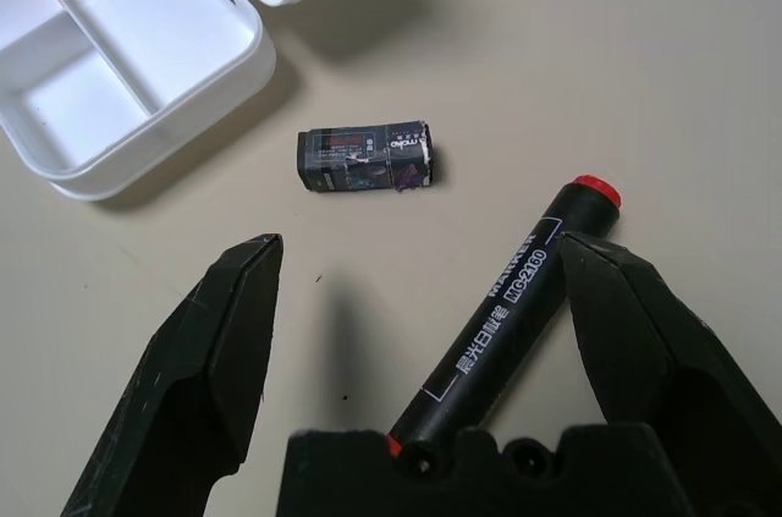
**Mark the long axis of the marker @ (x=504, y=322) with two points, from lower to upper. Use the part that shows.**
(x=410, y=470) and (x=594, y=176)

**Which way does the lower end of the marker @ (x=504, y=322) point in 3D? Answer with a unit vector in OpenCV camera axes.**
x=-0.58, y=0.79, z=-0.20

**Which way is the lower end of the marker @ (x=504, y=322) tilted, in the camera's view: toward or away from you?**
toward

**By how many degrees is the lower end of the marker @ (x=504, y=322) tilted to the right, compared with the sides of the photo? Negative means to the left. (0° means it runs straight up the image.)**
-32

